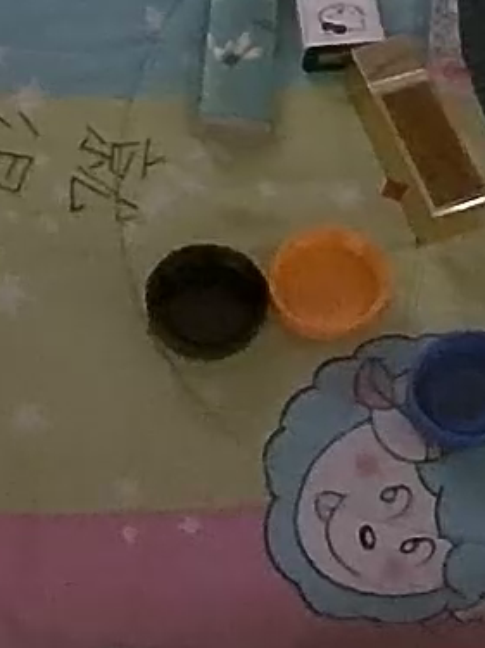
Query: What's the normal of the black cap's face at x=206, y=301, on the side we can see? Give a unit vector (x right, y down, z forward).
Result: x=0.07, y=-0.13, z=-0.99
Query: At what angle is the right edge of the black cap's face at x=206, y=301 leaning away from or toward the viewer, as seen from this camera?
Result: 2 degrees away
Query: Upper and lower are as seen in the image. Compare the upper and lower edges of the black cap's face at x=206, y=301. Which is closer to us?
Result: lower
